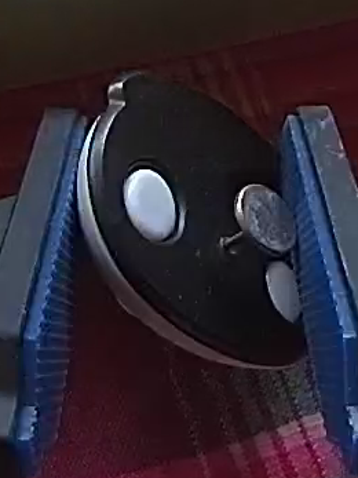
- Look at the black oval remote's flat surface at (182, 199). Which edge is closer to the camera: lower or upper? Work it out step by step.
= Normal (right, down, forward): (0.52, -0.34, -0.78)
Result: lower
